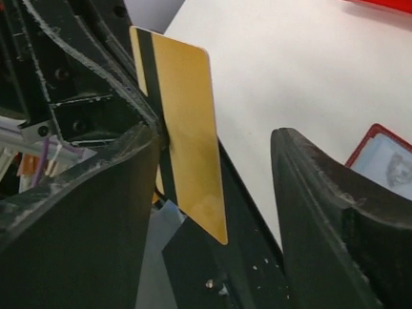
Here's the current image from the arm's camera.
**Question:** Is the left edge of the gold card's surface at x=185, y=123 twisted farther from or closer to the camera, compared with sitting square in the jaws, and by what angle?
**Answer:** 48 degrees farther

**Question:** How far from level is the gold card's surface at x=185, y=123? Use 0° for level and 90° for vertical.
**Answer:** 39 degrees

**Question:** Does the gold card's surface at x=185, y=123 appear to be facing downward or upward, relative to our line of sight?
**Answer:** Down

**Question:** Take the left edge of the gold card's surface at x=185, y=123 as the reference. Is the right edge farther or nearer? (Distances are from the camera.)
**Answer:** Nearer

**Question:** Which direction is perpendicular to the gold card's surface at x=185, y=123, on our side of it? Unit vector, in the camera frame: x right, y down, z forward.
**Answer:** (-0.76, 0.39, -0.52)

